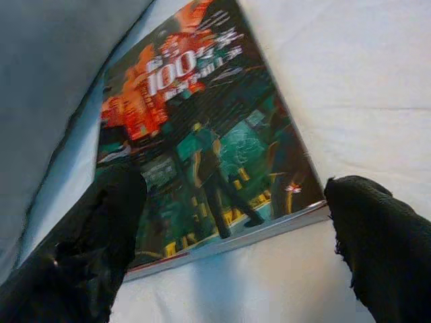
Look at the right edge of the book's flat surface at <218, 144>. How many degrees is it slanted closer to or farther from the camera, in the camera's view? Closer to the camera by 33°.
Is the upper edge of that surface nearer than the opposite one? No.
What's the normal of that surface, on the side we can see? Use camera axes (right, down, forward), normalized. [-0.50, -0.40, -0.77]
